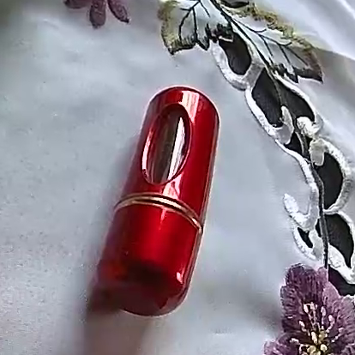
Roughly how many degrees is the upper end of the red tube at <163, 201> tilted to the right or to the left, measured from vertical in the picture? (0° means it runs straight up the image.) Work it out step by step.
Ends: upper <187, 88>; lower <132, 313>
Result: To the right by 14°
